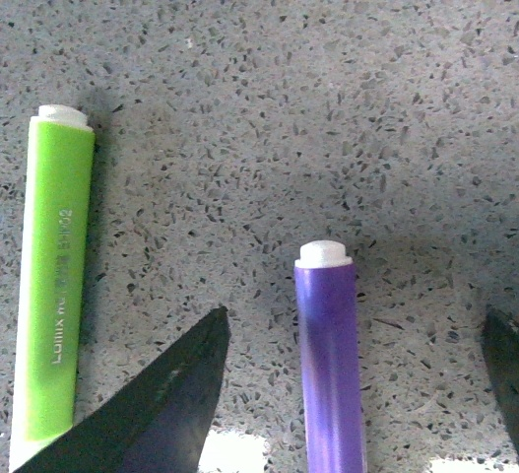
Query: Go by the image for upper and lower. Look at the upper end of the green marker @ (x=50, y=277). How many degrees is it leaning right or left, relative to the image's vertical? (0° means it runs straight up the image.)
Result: right by 4 deg
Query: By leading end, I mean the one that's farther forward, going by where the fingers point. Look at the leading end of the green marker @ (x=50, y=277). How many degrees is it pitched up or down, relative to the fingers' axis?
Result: up by 63 deg
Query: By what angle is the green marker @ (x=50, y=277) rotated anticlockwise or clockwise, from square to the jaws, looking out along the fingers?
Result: clockwise by 5 deg
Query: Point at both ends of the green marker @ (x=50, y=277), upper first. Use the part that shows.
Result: (x=61, y=105) and (x=36, y=464)
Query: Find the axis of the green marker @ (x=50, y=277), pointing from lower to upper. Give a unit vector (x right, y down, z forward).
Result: [0.10, -0.99, -0.05]
